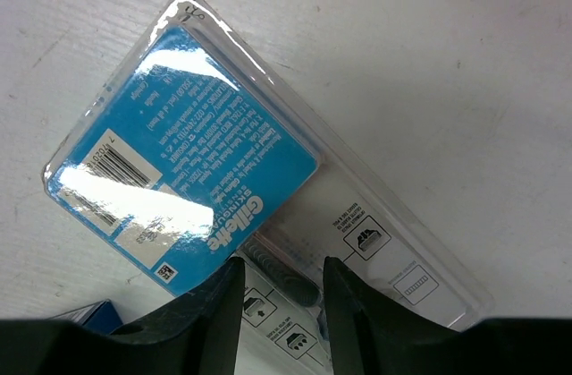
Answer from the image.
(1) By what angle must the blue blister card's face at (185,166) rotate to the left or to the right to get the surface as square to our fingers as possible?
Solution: turn it 2 degrees to the left
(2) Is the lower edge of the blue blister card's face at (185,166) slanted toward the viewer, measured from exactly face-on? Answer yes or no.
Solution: no
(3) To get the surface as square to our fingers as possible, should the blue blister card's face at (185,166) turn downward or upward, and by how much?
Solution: turn it 33 degrees downward
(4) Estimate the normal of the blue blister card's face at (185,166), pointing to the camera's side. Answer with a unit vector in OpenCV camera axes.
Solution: (0.04, 0.21, -0.98)
